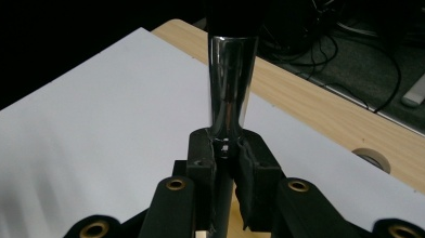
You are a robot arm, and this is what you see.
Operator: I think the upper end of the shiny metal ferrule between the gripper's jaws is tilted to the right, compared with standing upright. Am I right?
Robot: yes
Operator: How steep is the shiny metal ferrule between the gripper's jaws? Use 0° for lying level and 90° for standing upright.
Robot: 67°
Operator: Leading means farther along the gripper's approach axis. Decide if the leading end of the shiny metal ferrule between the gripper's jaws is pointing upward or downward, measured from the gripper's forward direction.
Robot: down
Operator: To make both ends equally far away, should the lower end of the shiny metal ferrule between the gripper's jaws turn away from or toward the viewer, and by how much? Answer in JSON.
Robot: {"turn": "toward", "degrees": 29}
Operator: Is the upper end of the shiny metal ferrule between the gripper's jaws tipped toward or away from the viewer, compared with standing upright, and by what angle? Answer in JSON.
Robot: {"direction": "away", "degrees": 20}
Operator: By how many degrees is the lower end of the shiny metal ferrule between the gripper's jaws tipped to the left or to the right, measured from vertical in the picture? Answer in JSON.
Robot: {"direction": "left", "degrees": 7}
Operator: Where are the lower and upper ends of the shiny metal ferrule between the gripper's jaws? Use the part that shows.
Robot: <222, 157> and <236, 36>
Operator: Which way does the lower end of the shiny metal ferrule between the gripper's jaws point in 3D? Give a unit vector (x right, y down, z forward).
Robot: x=-0.06, y=0.85, z=0.53
